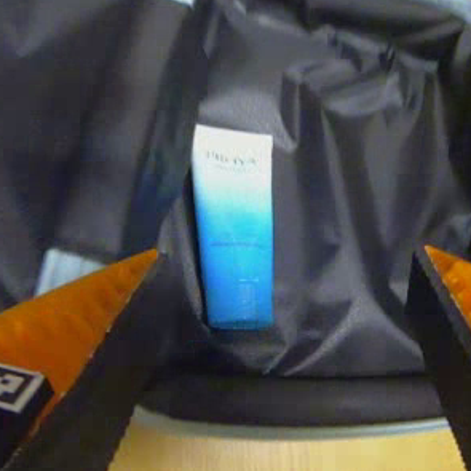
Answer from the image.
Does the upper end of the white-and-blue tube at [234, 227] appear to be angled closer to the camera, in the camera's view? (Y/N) N
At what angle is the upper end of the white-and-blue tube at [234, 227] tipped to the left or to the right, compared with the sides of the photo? 3° to the left.
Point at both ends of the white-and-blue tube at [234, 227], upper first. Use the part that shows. [231, 123] and [240, 330]
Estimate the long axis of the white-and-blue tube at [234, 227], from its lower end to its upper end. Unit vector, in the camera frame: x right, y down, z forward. [-0.03, -0.98, 0.22]
